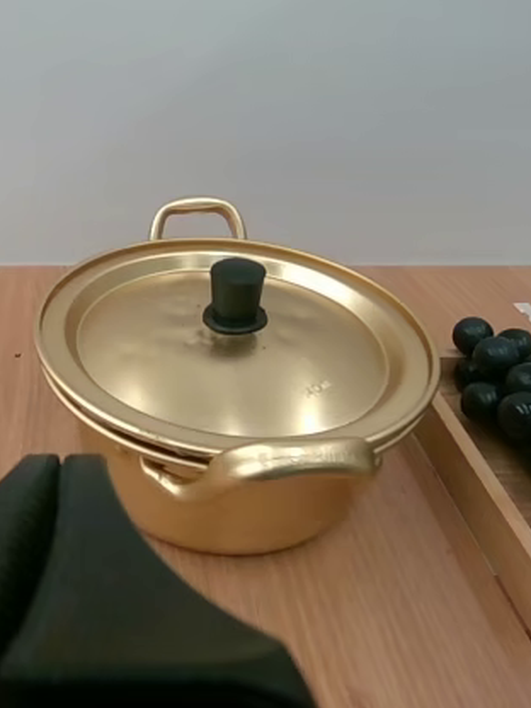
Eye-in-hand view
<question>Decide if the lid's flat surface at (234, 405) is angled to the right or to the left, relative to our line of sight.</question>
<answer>to the right</answer>
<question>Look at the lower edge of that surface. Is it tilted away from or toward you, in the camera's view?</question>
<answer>toward me</answer>
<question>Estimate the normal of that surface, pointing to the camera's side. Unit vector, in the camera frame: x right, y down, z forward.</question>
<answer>(0.14, -0.83, -0.55)</answer>
